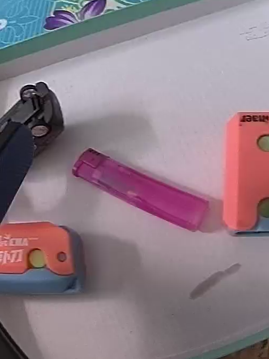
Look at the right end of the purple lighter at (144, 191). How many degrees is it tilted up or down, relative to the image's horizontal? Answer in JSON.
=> {"direction": "down", "degrees": 24}
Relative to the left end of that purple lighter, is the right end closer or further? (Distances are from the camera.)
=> Closer.
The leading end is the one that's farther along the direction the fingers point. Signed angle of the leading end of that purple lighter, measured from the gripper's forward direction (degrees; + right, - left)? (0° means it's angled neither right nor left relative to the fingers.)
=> -65
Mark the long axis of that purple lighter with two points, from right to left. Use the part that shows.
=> (214, 219) and (76, 158)
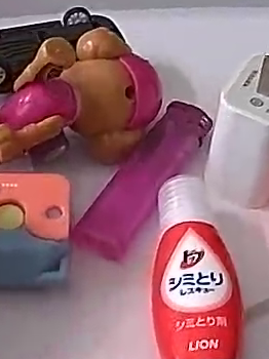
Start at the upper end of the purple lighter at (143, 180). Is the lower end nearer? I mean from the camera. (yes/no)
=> Yes.
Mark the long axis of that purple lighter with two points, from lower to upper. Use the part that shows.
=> (89, 256) and (196, 105)
